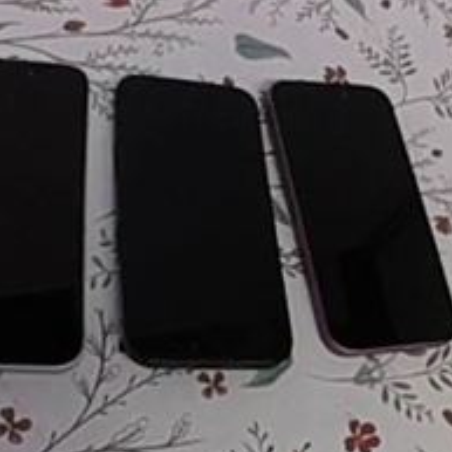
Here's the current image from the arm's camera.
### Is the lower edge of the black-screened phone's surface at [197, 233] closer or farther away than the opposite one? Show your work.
Normal (right, down, forward): x=0.31, y=-0.49, z=-0.81
Result: closer

